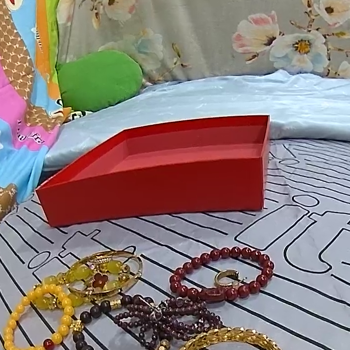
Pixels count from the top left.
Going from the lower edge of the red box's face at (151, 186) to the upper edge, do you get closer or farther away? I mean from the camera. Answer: closer
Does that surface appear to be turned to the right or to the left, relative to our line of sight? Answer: left
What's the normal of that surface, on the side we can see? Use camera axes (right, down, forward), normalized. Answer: (-0.23, 0.38, -0.90)
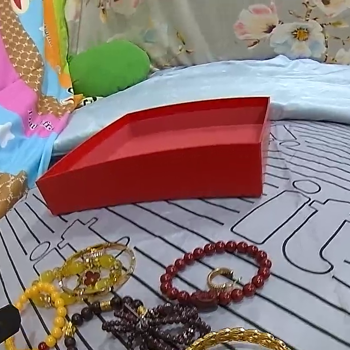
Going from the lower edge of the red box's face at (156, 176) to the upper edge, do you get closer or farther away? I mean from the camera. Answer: closer
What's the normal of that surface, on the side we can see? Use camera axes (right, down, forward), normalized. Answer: (-0.25, 0.47, -0.84)
